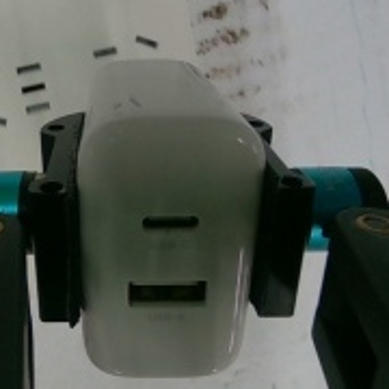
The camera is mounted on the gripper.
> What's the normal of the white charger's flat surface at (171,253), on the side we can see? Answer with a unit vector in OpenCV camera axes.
(0.22, 0.36, -0.91)
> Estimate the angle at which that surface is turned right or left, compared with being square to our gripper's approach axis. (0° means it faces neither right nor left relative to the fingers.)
2° right
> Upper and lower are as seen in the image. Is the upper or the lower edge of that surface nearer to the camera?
the upper edge
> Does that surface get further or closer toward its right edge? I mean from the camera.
further
